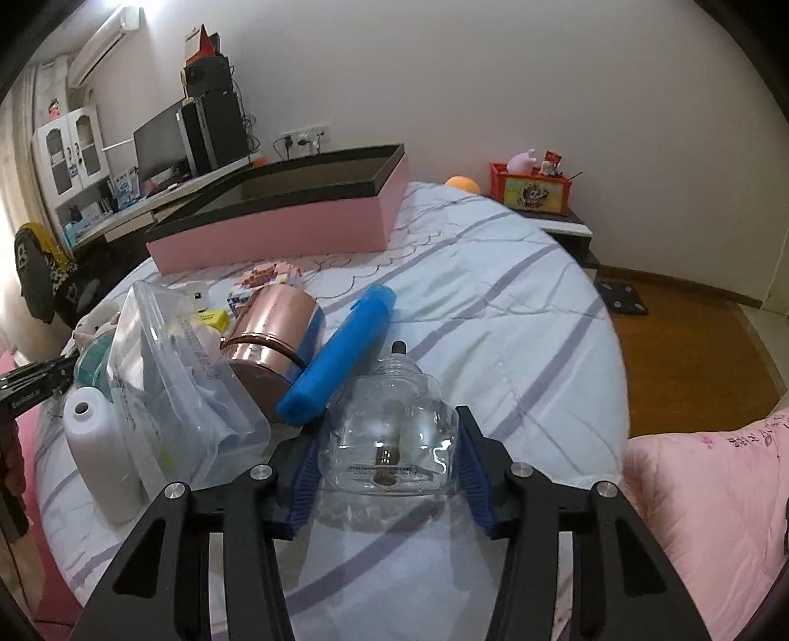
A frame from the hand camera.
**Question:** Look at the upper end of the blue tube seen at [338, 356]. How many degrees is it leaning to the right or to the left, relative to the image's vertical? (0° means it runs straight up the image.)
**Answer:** to the right by 39°

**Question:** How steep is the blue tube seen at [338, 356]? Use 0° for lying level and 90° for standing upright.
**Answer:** 9°

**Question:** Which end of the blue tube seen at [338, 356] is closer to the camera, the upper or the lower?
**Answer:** the lower end

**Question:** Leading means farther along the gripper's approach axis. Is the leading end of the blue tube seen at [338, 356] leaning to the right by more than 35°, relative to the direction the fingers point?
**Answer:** no

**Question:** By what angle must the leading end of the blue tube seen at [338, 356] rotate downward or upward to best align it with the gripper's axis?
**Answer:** turn it downward by 21°

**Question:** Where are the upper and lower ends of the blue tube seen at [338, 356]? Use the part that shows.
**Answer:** [392, 290] and [286, 423]

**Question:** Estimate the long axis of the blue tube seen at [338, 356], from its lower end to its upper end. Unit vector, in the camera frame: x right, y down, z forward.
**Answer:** (0.34, -0.50, 0.79)

